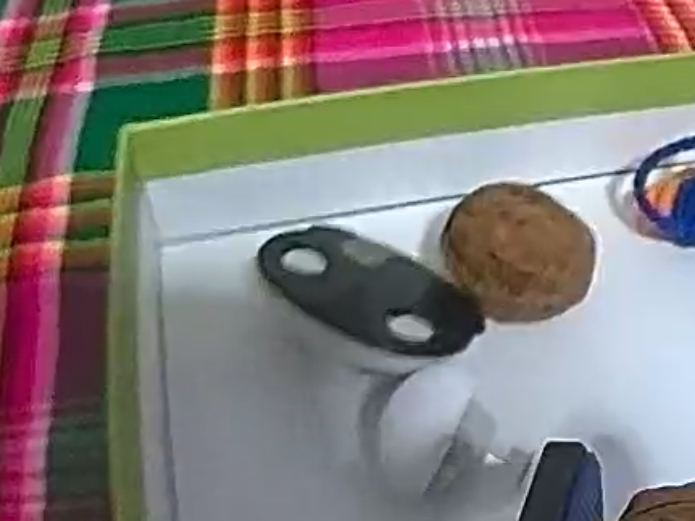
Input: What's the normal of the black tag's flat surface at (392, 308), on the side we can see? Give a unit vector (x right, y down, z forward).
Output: (0.26, -0.77, -0.58)
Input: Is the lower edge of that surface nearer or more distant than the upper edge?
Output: nearer
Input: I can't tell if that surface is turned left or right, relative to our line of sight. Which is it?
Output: right
